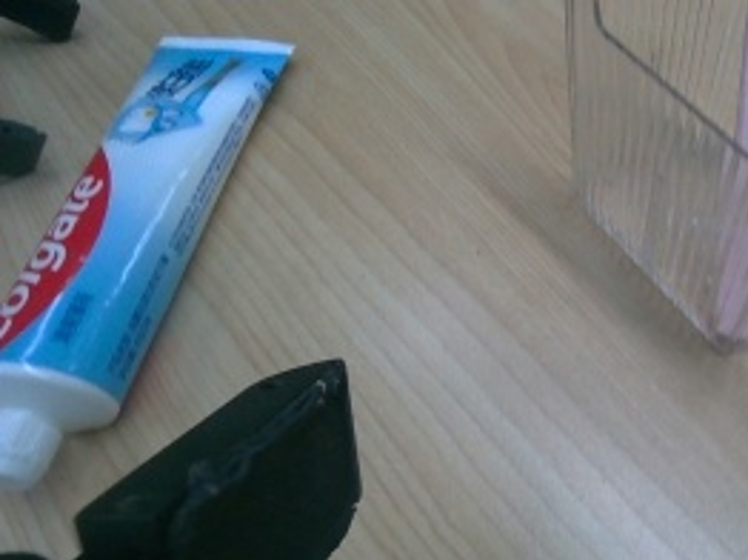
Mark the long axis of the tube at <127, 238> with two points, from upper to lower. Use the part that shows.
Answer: <236, 12> and <5, 487>
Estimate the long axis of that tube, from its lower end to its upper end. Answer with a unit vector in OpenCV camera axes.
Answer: (0.14, -0.77, 0.62)
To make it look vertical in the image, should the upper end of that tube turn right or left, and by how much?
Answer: Turn it left by 26°.
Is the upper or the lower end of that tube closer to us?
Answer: Lower.
